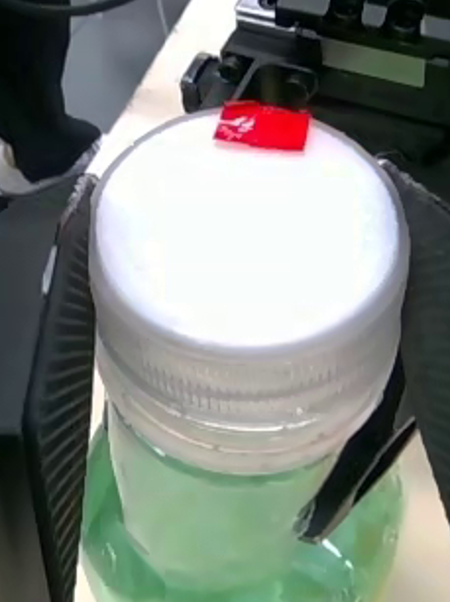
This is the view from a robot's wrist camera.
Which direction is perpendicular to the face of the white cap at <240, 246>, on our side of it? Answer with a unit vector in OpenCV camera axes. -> (0.03, -0.55, -0.83)
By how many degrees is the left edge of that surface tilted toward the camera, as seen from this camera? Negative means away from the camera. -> 3
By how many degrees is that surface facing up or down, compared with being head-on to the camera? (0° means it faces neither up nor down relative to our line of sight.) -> Up by 38 degrees.
